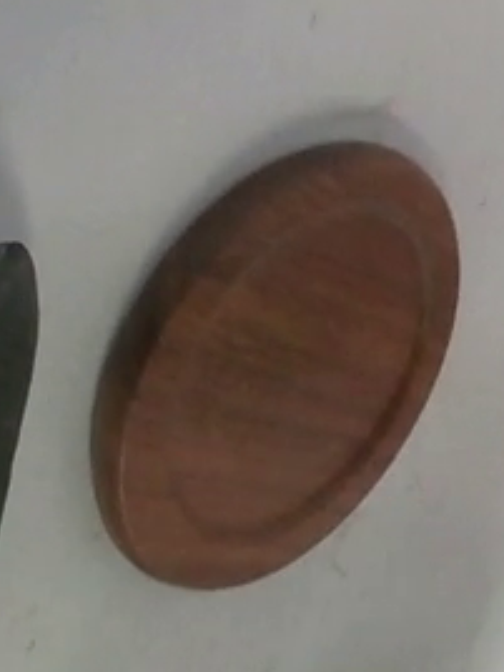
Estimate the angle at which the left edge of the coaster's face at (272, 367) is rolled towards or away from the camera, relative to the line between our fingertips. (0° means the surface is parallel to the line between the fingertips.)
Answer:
Towards the camera by 44 degrees.
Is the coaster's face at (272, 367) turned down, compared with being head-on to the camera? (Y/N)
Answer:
Y
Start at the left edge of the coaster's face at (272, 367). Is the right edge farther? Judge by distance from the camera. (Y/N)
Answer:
Y
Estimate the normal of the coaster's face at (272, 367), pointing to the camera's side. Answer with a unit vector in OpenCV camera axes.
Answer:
[0.68, 0.42, -0.60]
